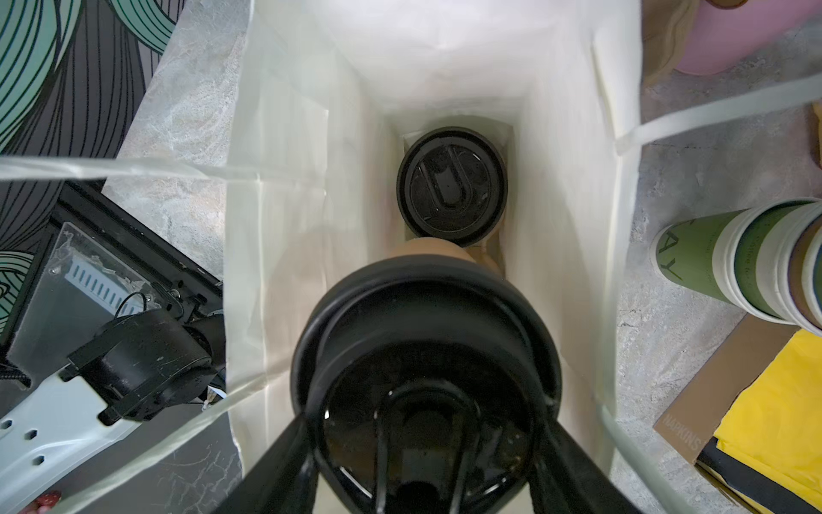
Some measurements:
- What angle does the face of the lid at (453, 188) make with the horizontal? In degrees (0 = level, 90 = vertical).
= 5°
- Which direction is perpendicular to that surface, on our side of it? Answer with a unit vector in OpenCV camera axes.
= x=-0.10, y=0.15, z=-0.98
